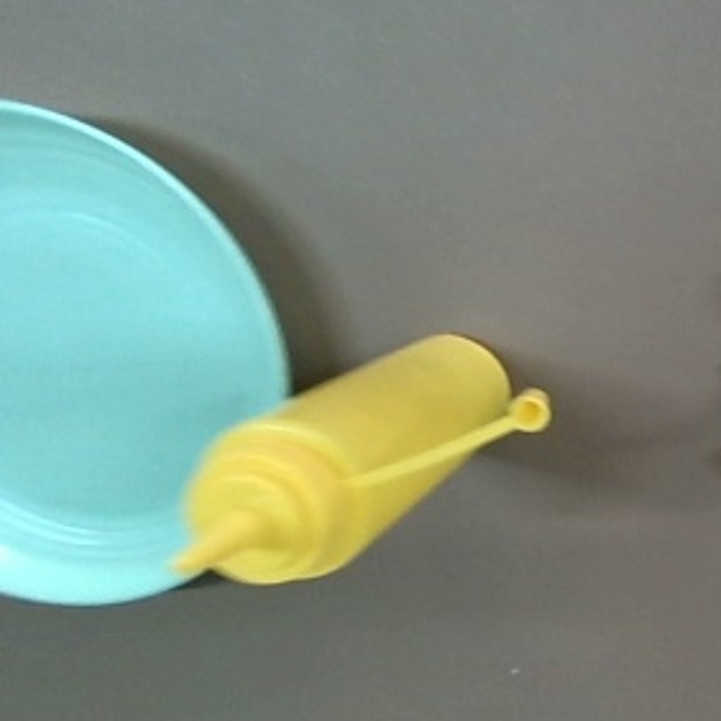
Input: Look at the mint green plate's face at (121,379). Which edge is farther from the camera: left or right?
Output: left
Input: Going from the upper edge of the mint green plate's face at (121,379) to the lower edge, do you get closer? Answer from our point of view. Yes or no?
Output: no
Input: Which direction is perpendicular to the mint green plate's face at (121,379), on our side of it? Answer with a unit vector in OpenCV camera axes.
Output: x=-0.44, y=0.21, z=-0.87
